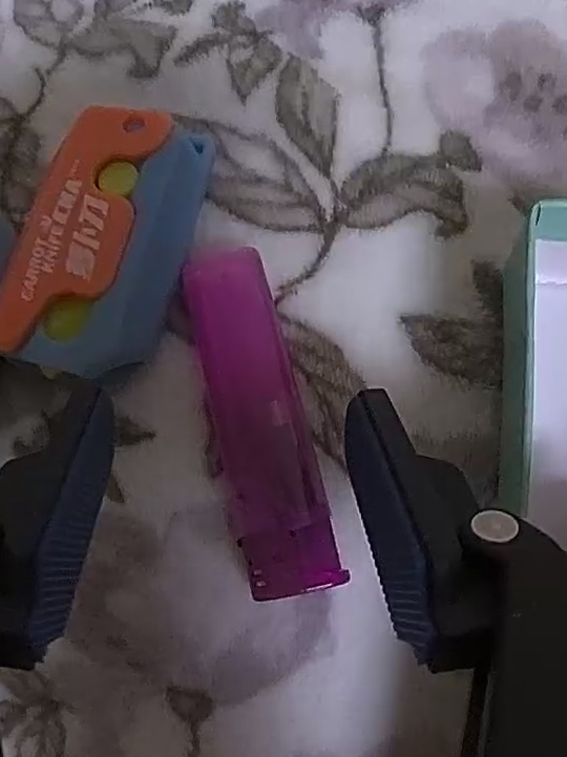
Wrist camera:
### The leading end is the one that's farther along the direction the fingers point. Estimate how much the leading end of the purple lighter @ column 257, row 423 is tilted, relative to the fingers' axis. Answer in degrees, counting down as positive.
-45

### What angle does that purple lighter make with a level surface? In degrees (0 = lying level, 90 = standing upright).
0 deg

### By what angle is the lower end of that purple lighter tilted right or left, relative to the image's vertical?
Right by 13 deg

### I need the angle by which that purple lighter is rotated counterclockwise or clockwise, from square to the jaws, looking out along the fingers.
Counterclockwise by 16 deg

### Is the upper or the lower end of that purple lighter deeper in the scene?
Upper

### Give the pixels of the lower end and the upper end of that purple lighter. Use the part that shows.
column 299, row 597 and column 216, row 247

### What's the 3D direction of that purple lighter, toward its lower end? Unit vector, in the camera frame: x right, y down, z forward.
x=0.24, y=0.93, z=-0.26

